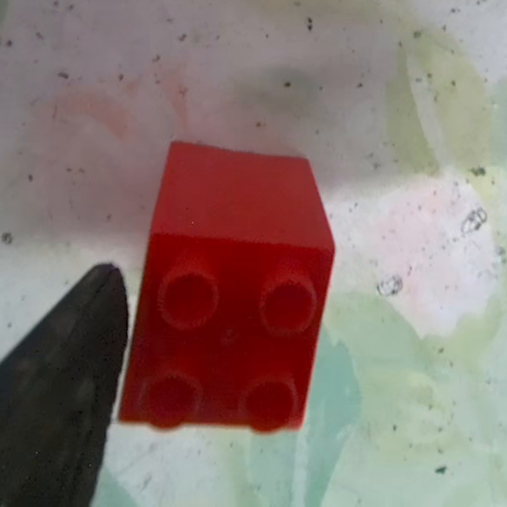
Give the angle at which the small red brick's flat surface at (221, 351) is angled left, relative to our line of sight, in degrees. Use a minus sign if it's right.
-1
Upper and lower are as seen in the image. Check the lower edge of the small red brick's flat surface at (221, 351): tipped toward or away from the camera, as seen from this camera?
Away from the camera
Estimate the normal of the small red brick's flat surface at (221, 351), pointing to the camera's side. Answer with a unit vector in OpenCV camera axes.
[0.06, 0.44, -0.90]
